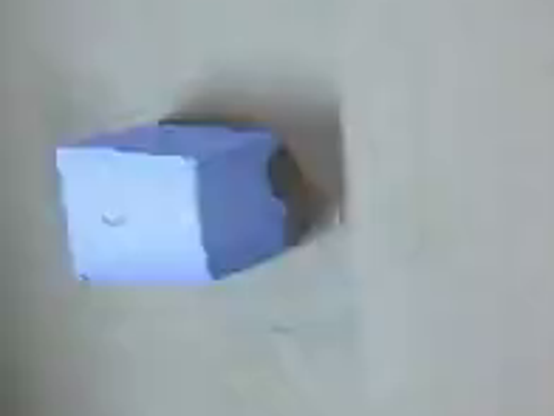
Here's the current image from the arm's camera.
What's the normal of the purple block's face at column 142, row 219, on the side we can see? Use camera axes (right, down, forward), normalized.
(-0.49, 0.25, -0.83)

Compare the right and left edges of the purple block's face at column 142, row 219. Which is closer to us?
Right

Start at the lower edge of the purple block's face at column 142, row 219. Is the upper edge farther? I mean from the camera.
No

